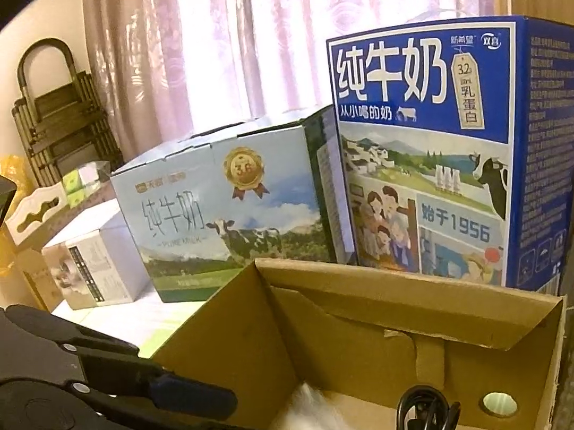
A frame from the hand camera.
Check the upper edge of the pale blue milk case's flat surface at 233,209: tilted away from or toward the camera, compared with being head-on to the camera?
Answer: Toward
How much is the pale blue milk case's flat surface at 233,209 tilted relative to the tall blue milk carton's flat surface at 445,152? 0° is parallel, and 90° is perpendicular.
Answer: 39°
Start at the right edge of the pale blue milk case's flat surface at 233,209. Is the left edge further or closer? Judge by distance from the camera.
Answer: Further
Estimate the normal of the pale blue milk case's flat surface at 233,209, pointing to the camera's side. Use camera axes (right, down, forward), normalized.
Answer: x=-0.37, y=0.43, z=-0.82
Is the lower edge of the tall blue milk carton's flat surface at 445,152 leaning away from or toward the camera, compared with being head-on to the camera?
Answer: Away
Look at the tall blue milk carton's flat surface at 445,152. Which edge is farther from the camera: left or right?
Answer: Left
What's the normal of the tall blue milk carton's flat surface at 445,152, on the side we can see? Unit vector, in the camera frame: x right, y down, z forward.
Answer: x=-0.86, y=0.36, z=-0.37
